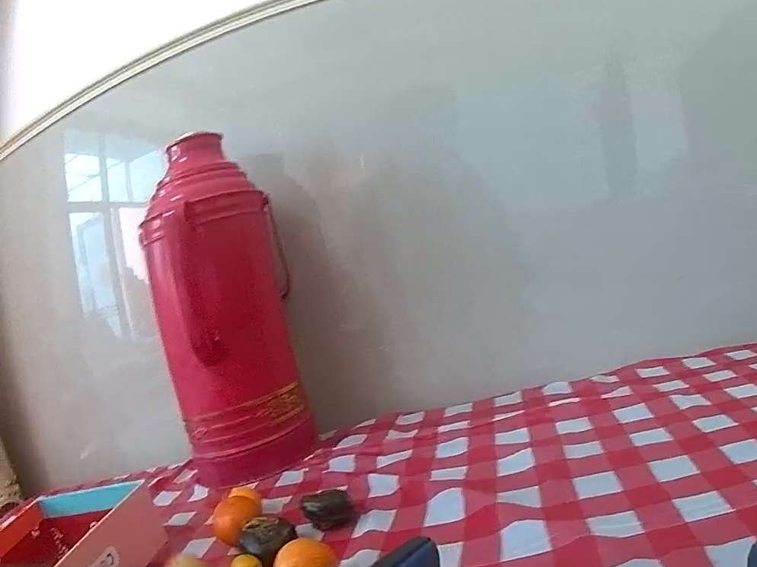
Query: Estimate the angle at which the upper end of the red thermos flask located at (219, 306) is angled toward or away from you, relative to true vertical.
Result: 1° toward me
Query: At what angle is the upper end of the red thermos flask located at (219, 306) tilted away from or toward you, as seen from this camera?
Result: 0°
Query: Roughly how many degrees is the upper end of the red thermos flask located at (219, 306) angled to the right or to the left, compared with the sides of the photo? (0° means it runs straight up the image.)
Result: 11° to the left
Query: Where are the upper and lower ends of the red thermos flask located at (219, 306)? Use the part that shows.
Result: (197, 132) and (263, 477)
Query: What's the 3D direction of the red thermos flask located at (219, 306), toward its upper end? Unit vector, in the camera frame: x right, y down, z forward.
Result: [-0.19, -0.98, -0.04]
